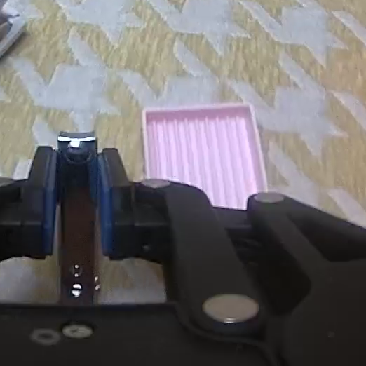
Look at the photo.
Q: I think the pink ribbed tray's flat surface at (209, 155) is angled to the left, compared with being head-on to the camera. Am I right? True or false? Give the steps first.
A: Normal (right, down, forward): x=0.13, y=-0.35, z=-0.93
Result: False.
